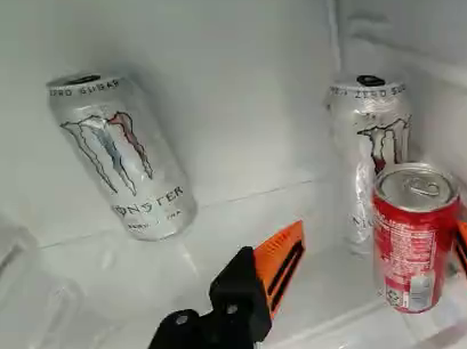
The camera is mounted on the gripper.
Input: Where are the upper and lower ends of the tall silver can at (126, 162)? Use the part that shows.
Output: (78, 74) and (169, 236)
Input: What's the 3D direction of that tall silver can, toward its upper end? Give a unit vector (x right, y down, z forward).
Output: x=-0.27, y=-0.85, z=-0.45
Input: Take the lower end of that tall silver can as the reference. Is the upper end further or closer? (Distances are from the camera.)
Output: closer
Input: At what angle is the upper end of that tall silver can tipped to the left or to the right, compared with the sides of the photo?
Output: 29° to the left
